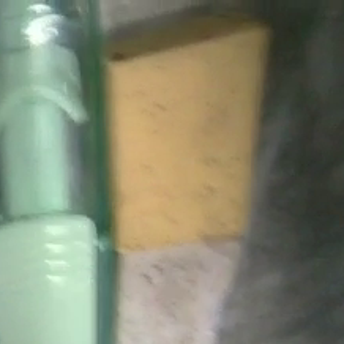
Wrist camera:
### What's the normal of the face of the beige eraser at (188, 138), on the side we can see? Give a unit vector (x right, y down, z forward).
[0.27, 0.39, -0.88]

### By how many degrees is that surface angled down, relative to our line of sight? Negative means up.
21

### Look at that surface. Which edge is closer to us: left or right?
Left.

